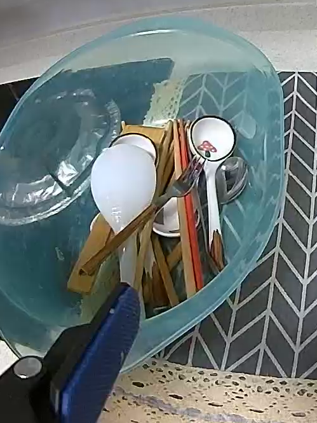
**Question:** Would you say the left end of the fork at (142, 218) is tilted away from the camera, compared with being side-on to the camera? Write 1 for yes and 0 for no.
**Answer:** 0

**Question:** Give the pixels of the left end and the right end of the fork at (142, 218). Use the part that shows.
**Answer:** (80, 273) and (205, 164)

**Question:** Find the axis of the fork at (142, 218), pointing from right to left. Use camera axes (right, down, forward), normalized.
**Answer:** (-0.70, 0.60, -0.39)

